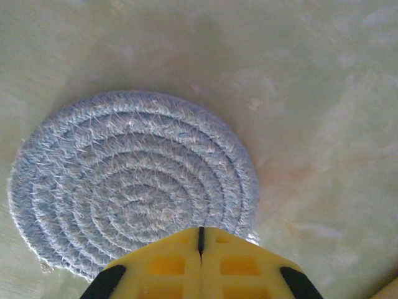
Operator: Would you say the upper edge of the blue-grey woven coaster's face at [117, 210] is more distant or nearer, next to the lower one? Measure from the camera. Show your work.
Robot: Normal (right, down, forward): [0.08, 0.39, -0.92]
Result: nearer
